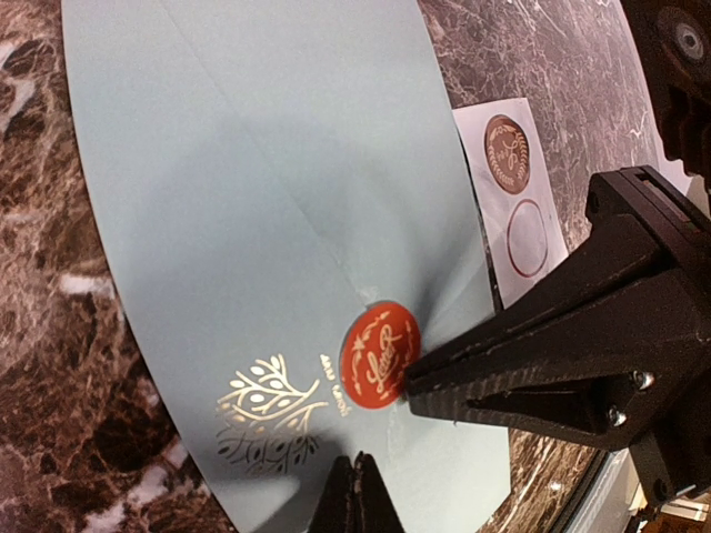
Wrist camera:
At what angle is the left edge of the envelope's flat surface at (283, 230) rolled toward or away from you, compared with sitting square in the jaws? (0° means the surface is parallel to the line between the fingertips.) Toward by 36 degrees
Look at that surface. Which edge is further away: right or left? Right
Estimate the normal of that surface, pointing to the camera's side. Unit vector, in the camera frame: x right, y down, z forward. x=0.59, y=0.00, z=-0.80
